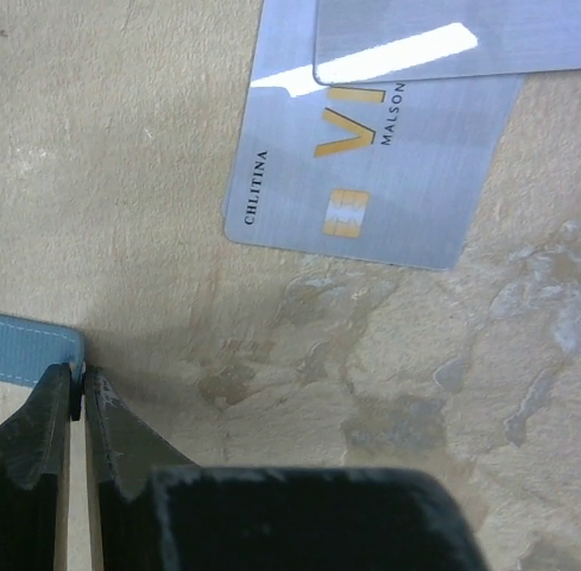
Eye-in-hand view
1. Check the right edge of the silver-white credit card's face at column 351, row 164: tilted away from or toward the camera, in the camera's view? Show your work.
Normal (right, down, forward): x=0.12, y=0.26, z=-0.96
Result: Away.
